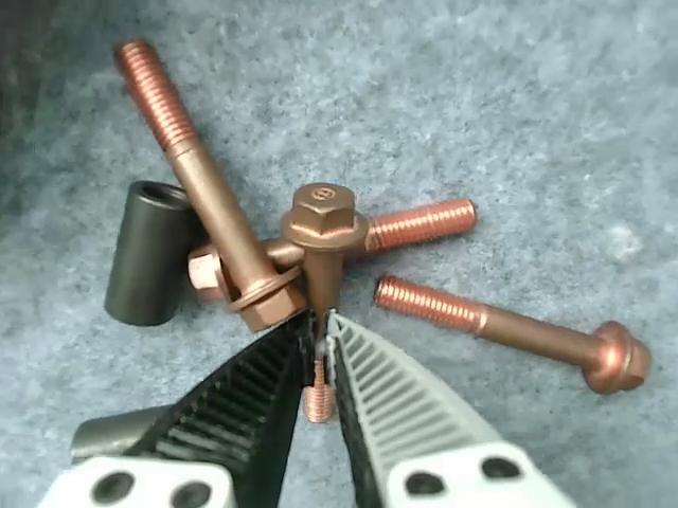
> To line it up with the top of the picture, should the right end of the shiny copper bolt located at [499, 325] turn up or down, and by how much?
Turn it up by 18 degrees.
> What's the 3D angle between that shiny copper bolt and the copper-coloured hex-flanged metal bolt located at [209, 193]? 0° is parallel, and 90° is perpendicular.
44 degrees.
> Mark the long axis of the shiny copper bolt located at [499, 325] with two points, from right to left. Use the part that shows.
[648, 372] and [376, 286]
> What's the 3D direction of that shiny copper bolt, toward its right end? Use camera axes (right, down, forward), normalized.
[0.95, 0.30, -0.01]
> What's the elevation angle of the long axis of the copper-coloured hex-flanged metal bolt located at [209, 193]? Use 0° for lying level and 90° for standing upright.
15 degrees.
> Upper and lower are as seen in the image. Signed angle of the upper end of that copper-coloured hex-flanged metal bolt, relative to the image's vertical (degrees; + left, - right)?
28
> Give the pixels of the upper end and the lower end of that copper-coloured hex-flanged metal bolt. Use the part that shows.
[127, 43] and [278, 322]
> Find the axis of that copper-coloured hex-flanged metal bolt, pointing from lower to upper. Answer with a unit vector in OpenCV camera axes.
[-0.47, -0.88, 0.00]
